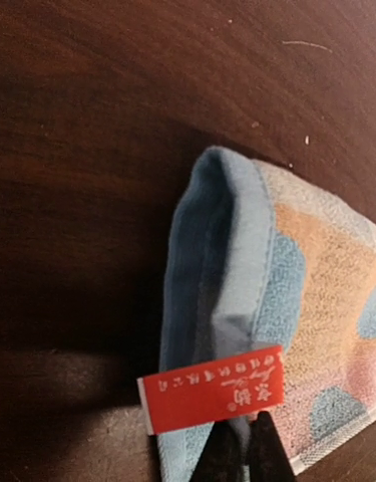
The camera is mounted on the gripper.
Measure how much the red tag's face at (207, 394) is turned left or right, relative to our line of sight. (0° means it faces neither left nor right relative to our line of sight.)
7 deg right
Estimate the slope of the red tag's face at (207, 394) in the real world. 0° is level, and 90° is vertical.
34 deg
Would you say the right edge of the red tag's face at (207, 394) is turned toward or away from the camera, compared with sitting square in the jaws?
away from the camera
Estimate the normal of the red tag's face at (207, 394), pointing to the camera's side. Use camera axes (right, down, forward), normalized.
(0.07, -0.21, -0.98)
